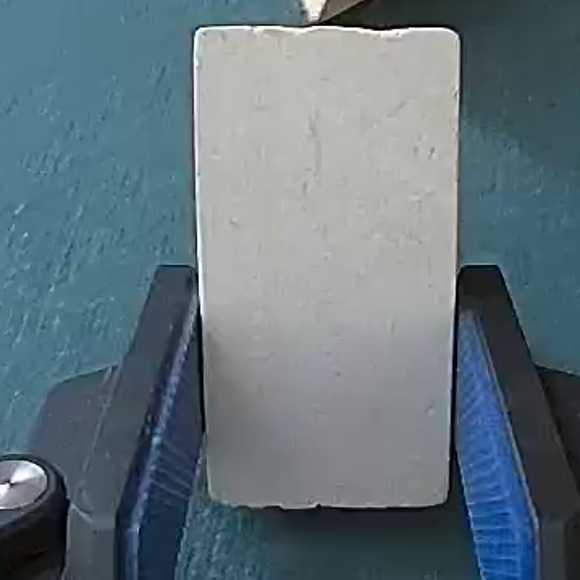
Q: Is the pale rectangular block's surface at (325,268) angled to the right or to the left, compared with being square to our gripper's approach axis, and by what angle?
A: Left by 1°
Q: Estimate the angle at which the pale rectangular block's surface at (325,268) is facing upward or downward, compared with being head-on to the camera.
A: Down by 15°
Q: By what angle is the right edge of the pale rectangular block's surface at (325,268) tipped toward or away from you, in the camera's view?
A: Toward by 1°
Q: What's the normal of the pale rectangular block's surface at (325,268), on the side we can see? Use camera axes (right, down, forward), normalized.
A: x=-0.05, y=0.29, z=-0.96
